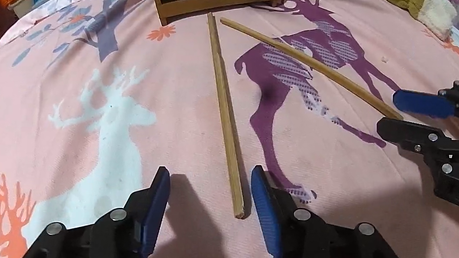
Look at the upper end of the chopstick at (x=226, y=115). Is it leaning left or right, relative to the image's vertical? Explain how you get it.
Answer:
Ends: upper (x=210, y=13); lower (x=240, y=218)
Result: left
